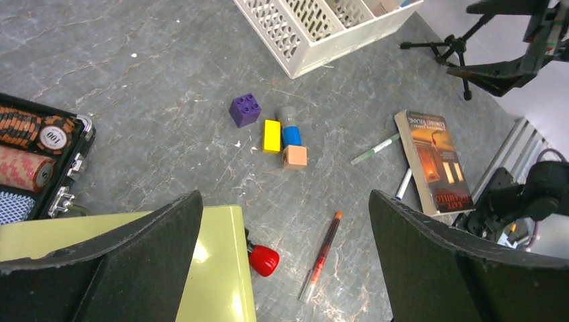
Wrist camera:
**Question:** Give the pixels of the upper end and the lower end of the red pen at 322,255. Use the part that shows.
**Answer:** 340,211 and 303,301

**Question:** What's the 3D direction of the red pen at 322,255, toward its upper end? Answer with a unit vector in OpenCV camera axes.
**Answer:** [0.44, -0.79, 0.44]

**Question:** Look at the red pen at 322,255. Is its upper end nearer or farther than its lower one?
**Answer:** farther

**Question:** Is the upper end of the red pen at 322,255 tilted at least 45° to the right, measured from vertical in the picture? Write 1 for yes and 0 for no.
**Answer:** 0

